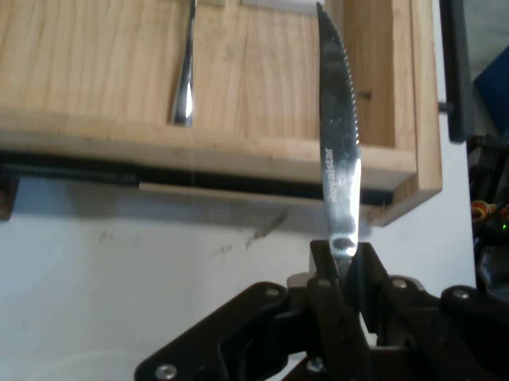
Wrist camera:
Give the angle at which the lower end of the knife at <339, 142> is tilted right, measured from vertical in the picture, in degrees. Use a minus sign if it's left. 4
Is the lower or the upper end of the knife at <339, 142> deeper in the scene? Upper.
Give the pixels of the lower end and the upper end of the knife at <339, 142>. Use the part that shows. <348, 276> and <329, 1>
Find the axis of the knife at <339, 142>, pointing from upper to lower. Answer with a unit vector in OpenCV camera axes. x=0.03, y=0.98, z=-0.21
